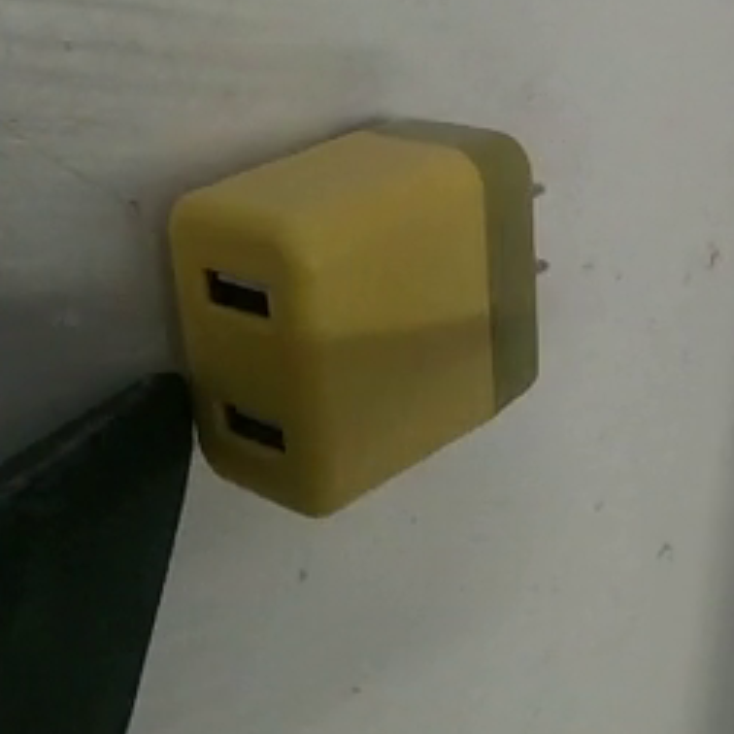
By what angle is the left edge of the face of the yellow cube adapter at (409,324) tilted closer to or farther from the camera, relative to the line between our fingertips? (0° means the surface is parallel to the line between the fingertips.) 53° closer
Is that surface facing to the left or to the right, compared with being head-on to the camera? Right
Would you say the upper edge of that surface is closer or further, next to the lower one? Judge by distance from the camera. Closer
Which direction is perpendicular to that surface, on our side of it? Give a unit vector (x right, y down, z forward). [0.71, 0.22, -0.67]
